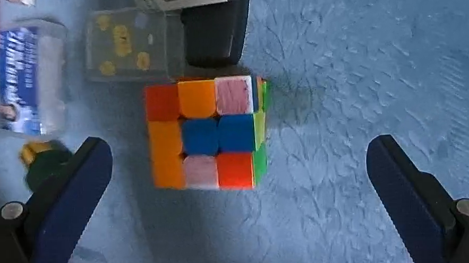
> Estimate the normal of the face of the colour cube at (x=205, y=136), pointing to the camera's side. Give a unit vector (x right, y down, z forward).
x=-0.20, y=0.15, z=-0.97
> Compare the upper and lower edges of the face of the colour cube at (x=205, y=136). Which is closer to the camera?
upper
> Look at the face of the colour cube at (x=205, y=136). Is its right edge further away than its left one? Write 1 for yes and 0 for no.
0
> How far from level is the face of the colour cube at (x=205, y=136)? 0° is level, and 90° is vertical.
2°
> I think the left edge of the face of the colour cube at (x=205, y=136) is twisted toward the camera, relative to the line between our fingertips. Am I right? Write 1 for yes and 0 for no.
0
